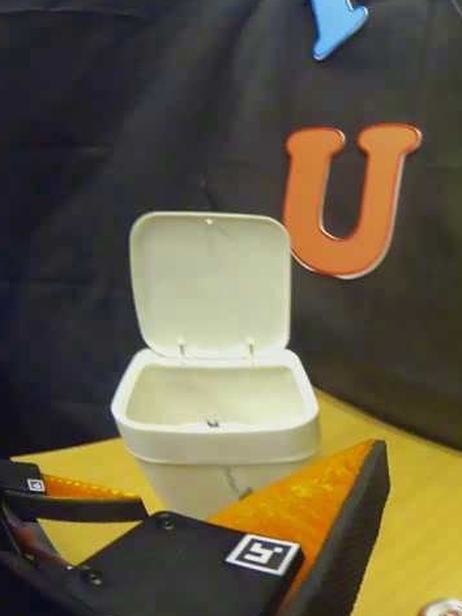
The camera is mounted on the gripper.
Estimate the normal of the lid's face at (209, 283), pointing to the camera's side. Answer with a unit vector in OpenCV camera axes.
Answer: [0.01, 0.39, -0.92]
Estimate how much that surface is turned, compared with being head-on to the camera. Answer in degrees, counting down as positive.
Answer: 19
